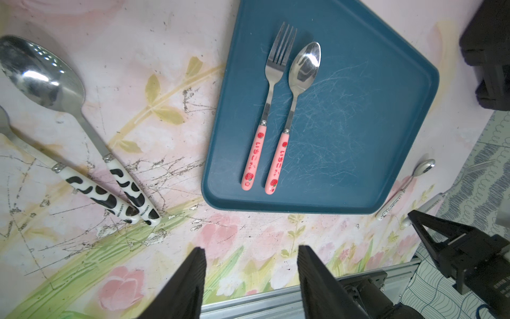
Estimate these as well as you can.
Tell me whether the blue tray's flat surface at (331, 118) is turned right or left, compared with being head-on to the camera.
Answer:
Right
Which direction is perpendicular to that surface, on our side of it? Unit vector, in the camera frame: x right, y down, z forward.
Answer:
(0.37, 0.35, -0.86)
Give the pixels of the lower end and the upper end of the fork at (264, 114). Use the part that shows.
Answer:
(246, 190) and (287, 23)
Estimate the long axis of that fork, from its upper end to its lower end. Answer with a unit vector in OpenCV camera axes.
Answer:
(-0.25, 0.95, 0.19)
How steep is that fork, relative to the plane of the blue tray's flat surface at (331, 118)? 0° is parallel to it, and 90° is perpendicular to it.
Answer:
4 degrees
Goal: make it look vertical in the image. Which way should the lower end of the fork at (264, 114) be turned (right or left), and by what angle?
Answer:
Turn it 14 degrees right
